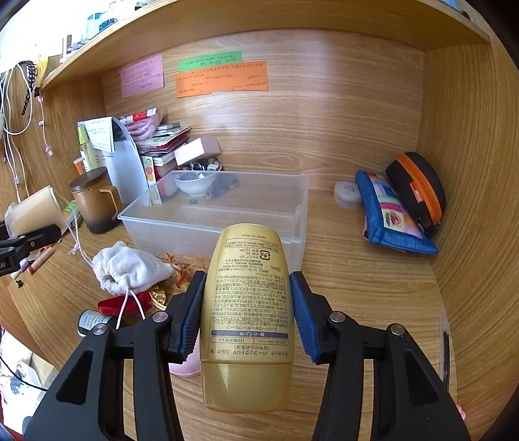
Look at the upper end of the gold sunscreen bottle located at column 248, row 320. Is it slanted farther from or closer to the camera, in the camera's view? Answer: farther from the camera
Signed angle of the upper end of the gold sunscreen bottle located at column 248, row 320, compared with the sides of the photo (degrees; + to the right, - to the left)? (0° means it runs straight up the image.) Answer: 3
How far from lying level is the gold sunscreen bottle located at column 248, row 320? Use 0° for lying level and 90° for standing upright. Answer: 18°
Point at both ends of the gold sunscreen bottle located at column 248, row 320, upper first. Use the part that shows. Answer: column 253, row 224 and column 242, row 413
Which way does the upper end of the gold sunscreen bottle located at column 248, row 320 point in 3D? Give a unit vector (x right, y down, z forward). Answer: [0.02, -0.80, 0.60]
